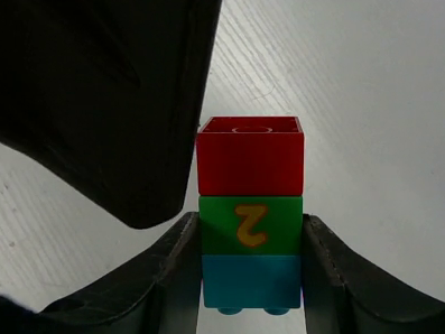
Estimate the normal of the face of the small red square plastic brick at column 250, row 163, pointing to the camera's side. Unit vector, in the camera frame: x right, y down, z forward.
[-0.09, 0.19, -0.98]
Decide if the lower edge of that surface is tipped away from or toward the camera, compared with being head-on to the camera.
away
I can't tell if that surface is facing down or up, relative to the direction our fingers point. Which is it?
up
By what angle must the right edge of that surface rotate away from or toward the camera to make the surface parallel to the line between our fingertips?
turn it 1° away from the camera
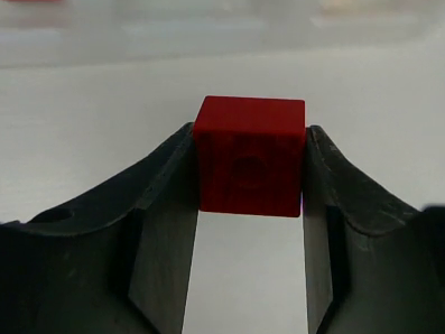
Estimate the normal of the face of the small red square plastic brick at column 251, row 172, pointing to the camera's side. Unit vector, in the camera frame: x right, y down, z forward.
[-0.16, 0.57, -0.81]
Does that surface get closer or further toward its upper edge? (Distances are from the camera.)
closer
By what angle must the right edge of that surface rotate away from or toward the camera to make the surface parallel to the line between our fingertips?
turn it 4° away from the camera
